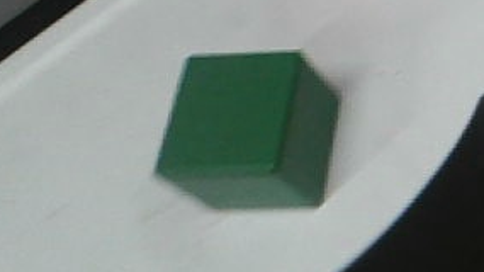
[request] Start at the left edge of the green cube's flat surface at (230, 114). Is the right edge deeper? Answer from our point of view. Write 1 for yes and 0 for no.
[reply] 0
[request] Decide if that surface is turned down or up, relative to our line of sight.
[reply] up
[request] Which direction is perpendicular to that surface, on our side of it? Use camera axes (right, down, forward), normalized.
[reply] [-0.44, -0.33, -0.84]
